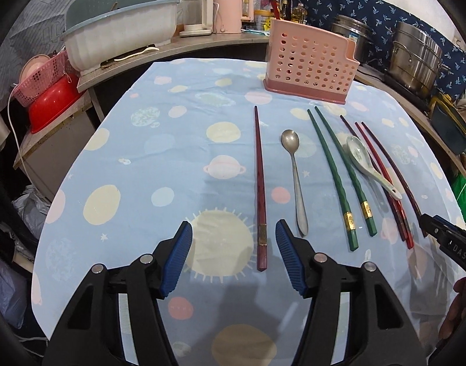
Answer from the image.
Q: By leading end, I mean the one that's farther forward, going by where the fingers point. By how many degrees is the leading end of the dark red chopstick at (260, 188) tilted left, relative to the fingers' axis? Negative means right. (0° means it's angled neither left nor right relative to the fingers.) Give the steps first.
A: Ends: upper (255, 106); lower (262, 271)
Axis, lower to upper (right, down, forward): [0.06, -0.80, 0.60]
Fingers: [-0.01, -0.30, 0.95]
Result: -4
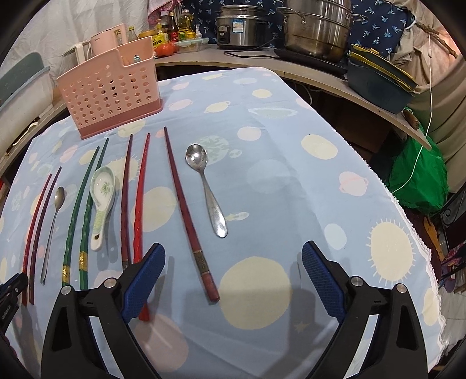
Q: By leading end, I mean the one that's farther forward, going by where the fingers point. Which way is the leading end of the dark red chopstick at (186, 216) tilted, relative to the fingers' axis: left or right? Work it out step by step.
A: Ends: upper (164, 127); lower (216, 302)
Axis, lower to upper (right, down, forward): [-0.38, -0.71, 0.59]
Fingers: [0.01, -0.22, 0.98]
Result: left
